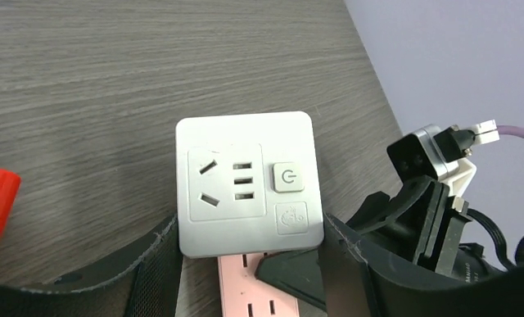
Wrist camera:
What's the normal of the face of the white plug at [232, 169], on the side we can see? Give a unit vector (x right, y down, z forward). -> x=0.06, y=-0.30, z=-0.95
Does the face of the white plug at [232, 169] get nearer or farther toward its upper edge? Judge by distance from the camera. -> Farther.
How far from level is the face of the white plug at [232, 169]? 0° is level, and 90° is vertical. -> 36°.
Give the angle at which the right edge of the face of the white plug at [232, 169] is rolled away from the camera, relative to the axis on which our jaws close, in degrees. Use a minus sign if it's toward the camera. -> 3
